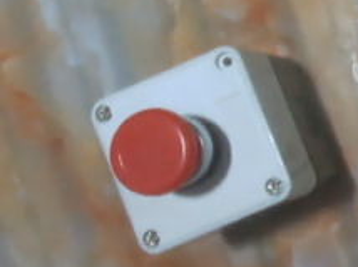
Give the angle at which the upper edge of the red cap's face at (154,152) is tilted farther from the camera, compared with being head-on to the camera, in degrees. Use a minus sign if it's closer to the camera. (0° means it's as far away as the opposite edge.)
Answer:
-3
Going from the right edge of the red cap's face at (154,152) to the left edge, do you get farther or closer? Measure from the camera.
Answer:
Farther
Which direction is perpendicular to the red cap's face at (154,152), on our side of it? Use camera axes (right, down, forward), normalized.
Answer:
(-0.47, 0.02, -0.88)
